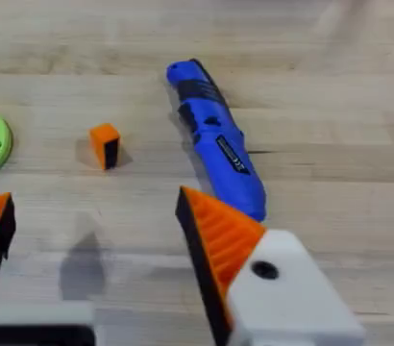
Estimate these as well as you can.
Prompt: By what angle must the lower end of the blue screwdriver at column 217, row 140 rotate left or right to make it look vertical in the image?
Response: turn it left by 24°

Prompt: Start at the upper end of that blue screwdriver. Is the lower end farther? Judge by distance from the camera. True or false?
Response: false

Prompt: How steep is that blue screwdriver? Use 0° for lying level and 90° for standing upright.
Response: 3°

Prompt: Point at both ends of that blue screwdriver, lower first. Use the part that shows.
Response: column 254, row 223 and column 180, row 59

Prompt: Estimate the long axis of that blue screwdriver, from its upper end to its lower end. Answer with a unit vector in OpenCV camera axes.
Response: (0.36, 0.91, -0.23)

